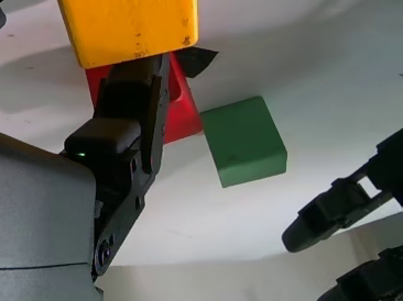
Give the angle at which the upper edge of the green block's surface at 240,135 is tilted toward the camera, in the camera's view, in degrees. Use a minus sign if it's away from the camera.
-21
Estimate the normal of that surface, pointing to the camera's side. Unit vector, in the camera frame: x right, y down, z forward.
x=-0.13, y=-0.33, z=-0.93
